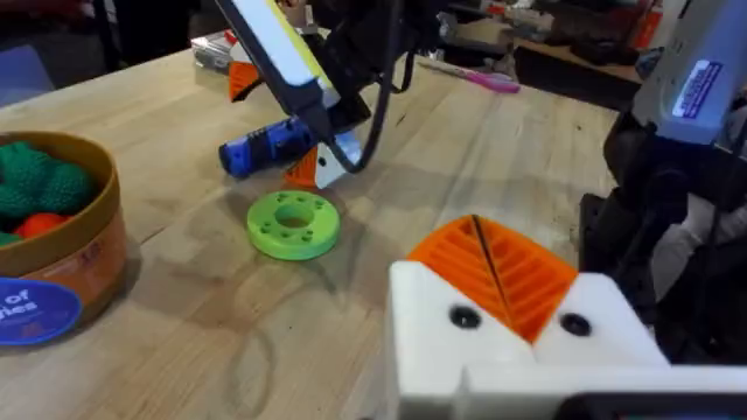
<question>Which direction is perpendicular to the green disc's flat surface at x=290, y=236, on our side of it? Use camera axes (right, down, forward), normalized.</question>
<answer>x=0.16, y=-0.78, z=-0.61</answer>
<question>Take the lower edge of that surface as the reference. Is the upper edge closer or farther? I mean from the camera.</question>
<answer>Farther</answer>
